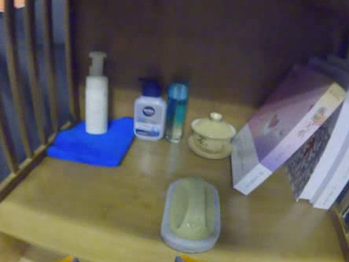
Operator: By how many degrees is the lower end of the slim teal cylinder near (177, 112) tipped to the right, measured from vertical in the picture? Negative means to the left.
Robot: -4
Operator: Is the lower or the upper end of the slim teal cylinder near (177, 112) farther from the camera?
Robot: lower
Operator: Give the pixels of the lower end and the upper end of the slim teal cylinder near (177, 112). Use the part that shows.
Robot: (174, 142) and (178, 81)
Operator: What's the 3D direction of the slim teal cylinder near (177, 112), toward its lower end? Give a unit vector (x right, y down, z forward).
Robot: x=-0.06, y=0.83, z=0.55
